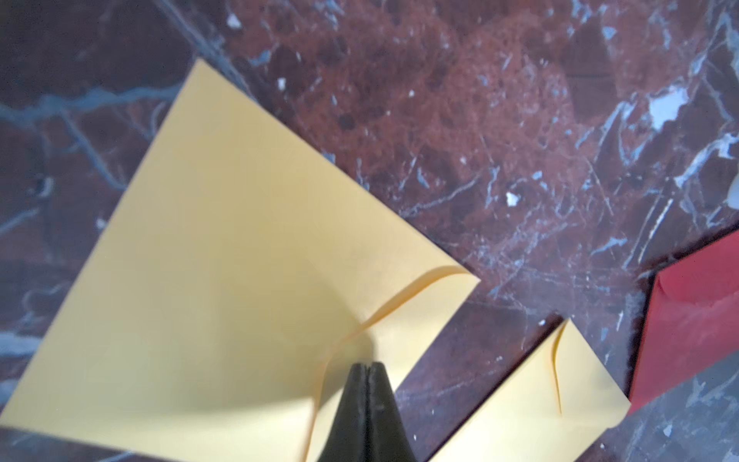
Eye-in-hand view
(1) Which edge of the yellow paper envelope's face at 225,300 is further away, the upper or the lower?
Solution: the lower edge
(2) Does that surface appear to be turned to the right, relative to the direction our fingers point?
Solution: yes
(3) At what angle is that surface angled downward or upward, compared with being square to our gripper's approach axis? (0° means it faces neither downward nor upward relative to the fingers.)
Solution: 9° upward
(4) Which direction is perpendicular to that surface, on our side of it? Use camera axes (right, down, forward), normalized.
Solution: [0.27, 0.30, -0.91]
